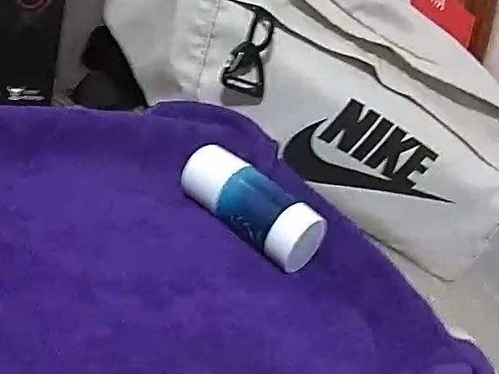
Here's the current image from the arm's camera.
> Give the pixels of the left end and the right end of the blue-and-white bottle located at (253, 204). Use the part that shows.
(188, 158) and (314, 256)
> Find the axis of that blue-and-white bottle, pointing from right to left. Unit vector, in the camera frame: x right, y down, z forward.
[-0.73, -0.52, 0.45]
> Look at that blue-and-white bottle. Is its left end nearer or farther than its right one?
Farther
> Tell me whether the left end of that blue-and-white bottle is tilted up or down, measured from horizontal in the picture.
Up
